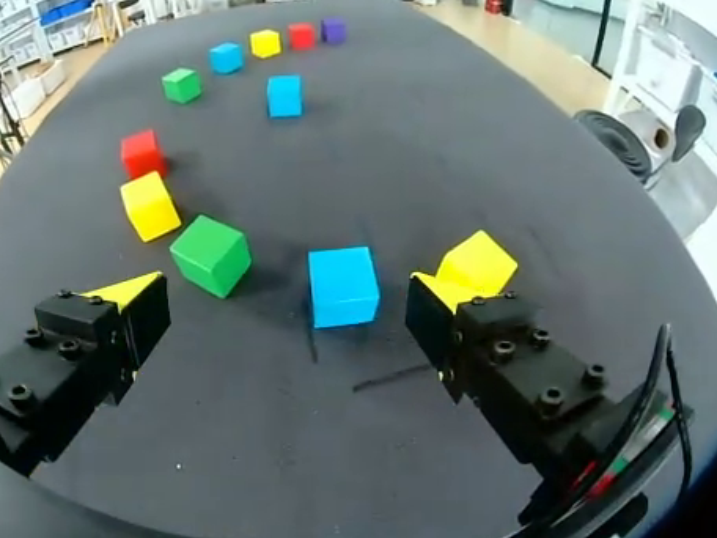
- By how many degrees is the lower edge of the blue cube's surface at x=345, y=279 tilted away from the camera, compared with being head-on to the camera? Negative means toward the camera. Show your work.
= Normal (right, down, forward): [0.04, -0.50, -0.86]
Result: -28
